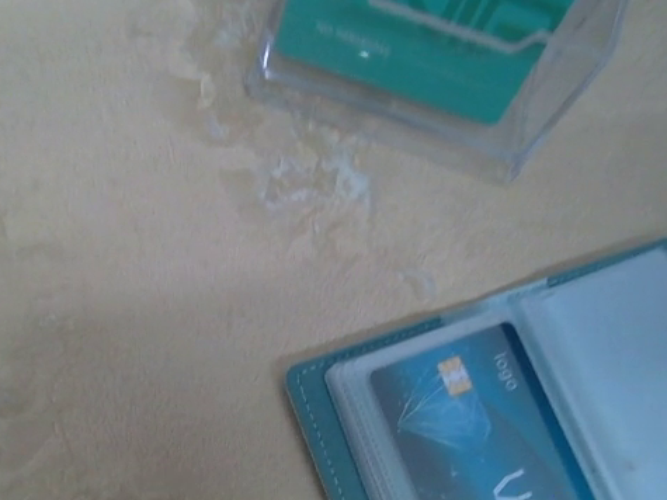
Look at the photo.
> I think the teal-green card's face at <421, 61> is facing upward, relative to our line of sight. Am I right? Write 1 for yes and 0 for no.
0
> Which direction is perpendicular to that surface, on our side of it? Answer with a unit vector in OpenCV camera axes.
(-0.06, 0.65, -0.76)
